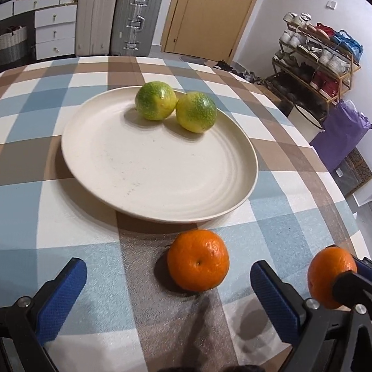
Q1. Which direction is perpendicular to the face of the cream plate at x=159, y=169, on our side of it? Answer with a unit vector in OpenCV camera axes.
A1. x=0.30, y=-0.58, z=-0.76

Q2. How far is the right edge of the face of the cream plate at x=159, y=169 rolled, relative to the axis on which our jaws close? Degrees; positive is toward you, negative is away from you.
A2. -12

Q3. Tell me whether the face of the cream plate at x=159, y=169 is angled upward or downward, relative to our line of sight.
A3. upward

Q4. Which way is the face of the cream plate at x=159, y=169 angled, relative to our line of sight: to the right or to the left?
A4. to the right

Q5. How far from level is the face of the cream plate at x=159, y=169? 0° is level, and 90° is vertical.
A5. 1°

